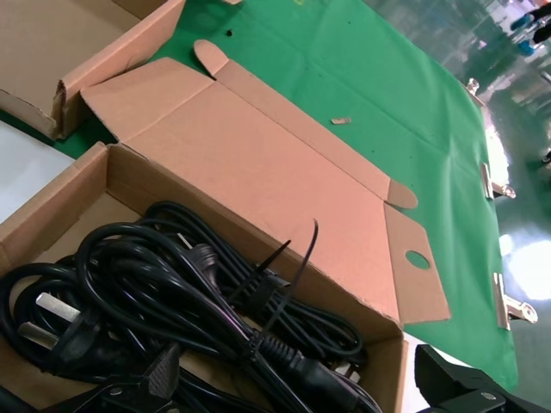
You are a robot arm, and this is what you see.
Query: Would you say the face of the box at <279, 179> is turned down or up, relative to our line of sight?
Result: up
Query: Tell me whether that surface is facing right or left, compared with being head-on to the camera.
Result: right
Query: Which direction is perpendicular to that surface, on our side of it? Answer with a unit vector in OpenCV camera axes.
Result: (0.54, -0.64, -0.54)
